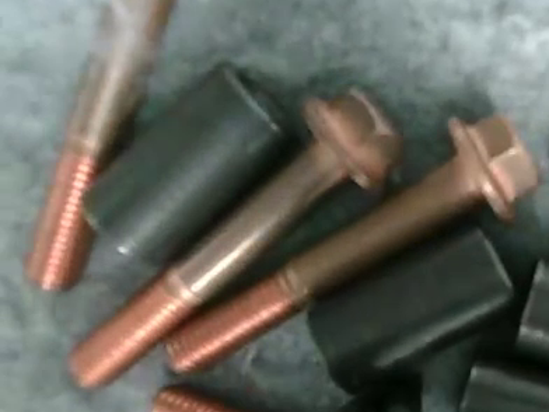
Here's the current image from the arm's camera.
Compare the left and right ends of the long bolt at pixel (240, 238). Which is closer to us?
the right end
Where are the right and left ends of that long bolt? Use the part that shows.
(380, 111) and (80, 383)
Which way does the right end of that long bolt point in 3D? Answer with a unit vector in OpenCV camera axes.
(0.68, -0.64, -0.35)
